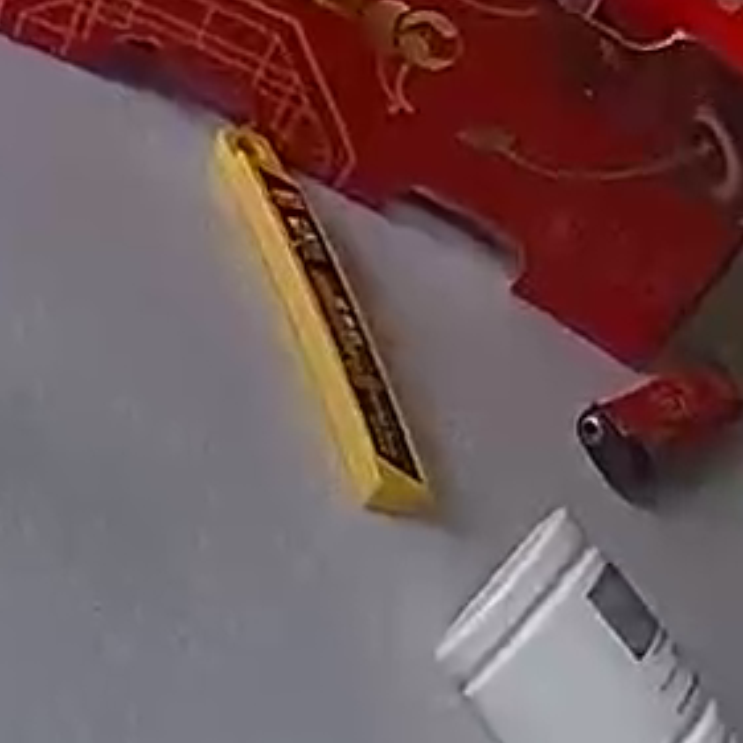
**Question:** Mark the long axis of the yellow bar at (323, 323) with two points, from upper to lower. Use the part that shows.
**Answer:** (231, 125) and (402, 527)

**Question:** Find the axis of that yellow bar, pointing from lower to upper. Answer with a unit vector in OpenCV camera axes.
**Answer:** (-0.33, -0.76, 0.56)

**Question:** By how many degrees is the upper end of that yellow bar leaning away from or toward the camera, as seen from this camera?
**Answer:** 36° away

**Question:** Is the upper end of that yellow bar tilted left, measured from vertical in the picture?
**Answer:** yes

